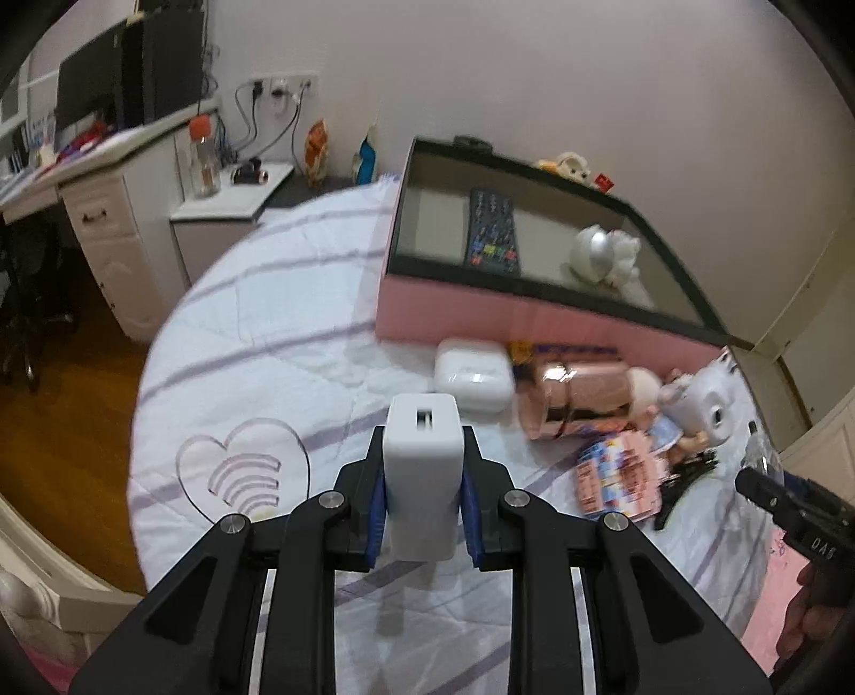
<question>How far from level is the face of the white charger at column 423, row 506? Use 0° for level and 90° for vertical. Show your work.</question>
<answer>Normal (right, down, forward): x=-0.01, y=0.37, z=-0.93
Up: x=0.20, y=-0.63, z=-0.75
Result: 63°.</answer>
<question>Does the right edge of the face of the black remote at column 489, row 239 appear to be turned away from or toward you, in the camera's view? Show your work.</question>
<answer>Normal (right, down, forward): x=0.19, y=-0.58, z=-0.79
Result: Away.</answer>
